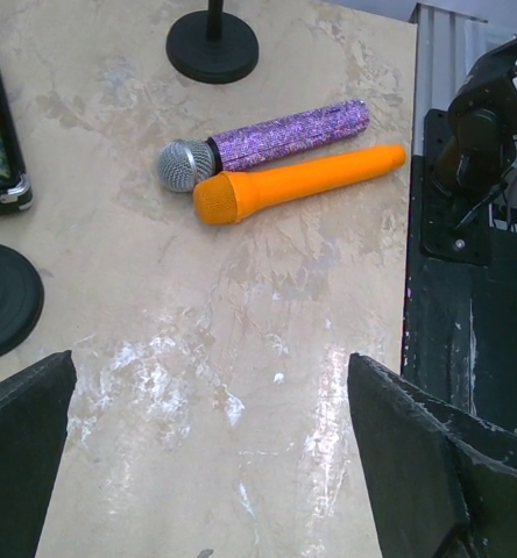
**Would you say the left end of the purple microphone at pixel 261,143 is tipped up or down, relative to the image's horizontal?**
down

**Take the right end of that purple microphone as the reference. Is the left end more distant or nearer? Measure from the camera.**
nearer

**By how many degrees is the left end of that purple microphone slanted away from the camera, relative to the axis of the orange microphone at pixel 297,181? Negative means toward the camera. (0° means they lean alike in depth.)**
0

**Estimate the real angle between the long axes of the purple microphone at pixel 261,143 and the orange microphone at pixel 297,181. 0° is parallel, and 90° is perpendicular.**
3°

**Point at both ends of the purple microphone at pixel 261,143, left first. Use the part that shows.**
158,172 and 368,114

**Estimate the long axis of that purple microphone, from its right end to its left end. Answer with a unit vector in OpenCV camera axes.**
x=-0.86, y=0.33, z=-0.39

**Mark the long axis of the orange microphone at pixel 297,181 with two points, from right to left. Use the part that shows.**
405,153 and 195,208

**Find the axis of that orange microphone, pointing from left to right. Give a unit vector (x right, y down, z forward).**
x=0.87, y=-0.29, z=0.40

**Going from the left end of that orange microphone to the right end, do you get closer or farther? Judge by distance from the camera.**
farther

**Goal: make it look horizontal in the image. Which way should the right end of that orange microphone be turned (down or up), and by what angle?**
turn it down by 15°

